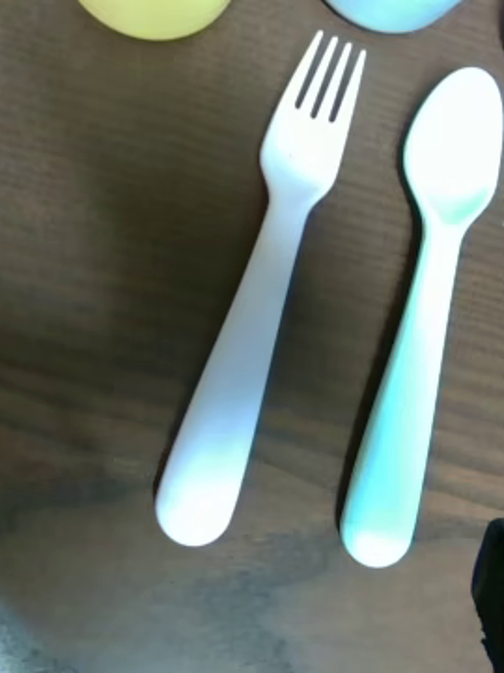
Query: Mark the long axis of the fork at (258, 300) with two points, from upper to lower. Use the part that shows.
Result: (339, 37) and (182, 543)
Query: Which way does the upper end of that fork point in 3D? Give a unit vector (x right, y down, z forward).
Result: [0.28, -0.92, 0.26]
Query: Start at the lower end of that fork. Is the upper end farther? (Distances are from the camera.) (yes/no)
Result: Yes.
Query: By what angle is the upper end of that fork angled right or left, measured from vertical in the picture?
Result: Right by 17 degrees.
